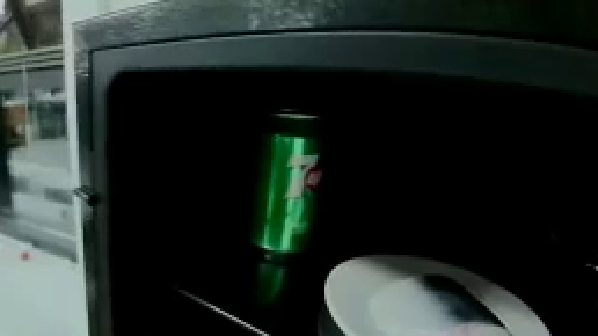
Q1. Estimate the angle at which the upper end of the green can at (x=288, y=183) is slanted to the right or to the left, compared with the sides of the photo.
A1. right by 7°

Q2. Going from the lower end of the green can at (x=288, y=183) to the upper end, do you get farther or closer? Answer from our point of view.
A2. closer

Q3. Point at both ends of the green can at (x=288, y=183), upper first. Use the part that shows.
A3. (x=295, y=112) and (x=279, y=254)

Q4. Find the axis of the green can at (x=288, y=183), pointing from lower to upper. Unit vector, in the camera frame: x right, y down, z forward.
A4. x=0.11, y=-0.97, z=-0.21

